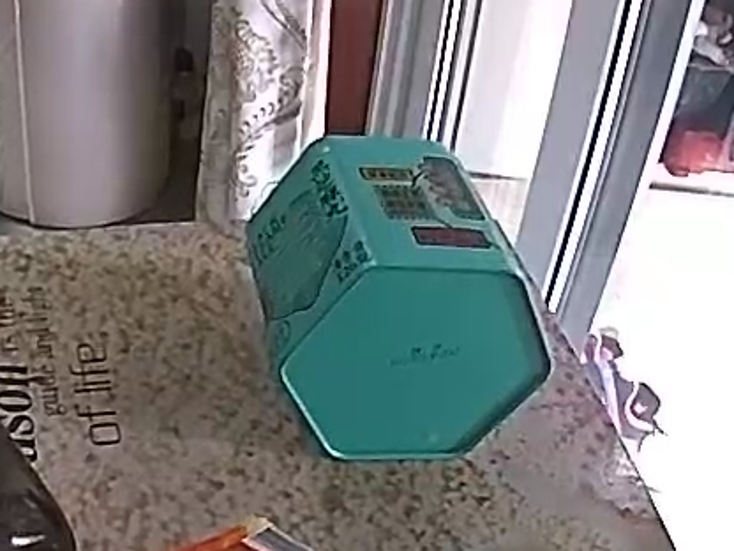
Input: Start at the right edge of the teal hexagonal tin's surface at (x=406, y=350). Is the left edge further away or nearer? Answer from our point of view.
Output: nearer
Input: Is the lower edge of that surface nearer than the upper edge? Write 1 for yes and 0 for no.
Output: 0
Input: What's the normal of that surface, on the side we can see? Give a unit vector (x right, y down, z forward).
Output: x=0.24, y=0.62, z=-0.75
